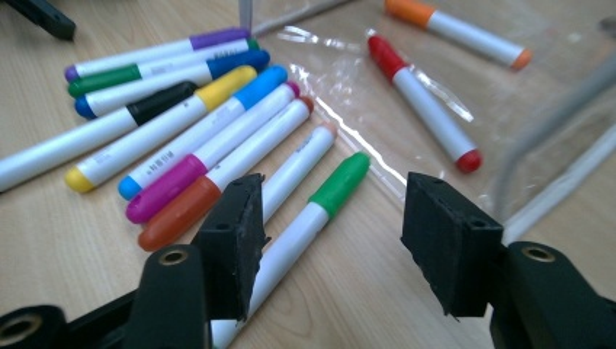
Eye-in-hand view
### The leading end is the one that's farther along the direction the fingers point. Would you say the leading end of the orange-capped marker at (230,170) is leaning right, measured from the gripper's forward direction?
yes

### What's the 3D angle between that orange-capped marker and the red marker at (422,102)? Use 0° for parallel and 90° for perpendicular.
60°

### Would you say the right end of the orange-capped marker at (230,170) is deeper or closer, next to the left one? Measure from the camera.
deeper

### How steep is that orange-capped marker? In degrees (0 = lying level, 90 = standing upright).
2°

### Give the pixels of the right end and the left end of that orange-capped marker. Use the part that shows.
(310,100) and (142,247)

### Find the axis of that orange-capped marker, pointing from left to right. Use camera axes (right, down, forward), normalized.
(0.61, -0.63, 0.48)

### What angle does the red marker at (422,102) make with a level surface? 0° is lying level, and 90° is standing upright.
0°

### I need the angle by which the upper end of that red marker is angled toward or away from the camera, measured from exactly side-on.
31° away

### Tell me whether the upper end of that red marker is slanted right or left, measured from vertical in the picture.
left

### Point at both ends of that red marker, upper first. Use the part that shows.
(369,38) and (477,169)

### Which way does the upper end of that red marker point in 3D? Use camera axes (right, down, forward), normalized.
(-0.38, -0.79, 0.48)

